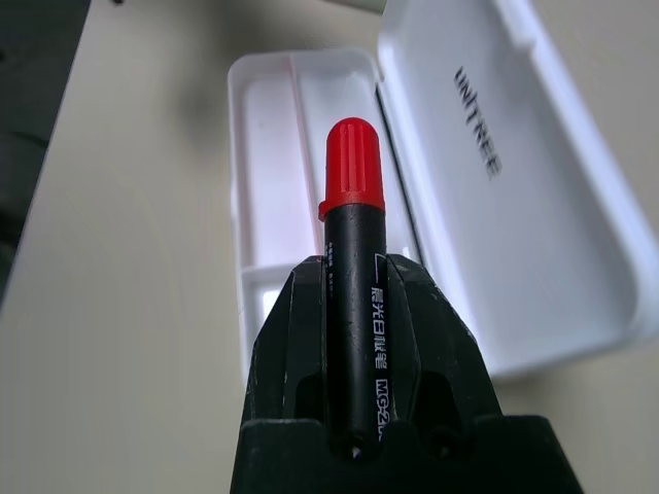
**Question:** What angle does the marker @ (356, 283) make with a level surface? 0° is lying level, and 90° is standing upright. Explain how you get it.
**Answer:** Ends: upper (353, 117); lower (358, 460)
Axis, lower to upper (right, down, forward): (0.01, -0.91, 0.42)
Up: (0.02, -0.41, -0.91)
Result: 1 degree

